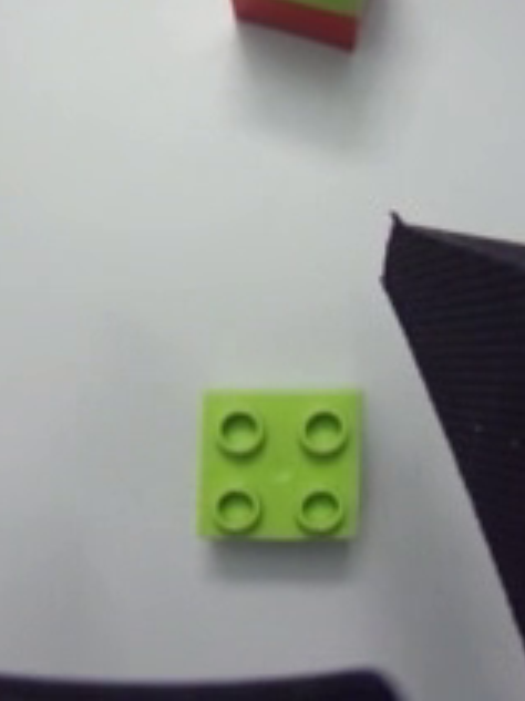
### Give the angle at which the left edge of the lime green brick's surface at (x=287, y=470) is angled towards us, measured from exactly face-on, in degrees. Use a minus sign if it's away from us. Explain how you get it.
Normal (right, down, forward): x=-0.04, y=-0.05, z=-1.00
Result: 0

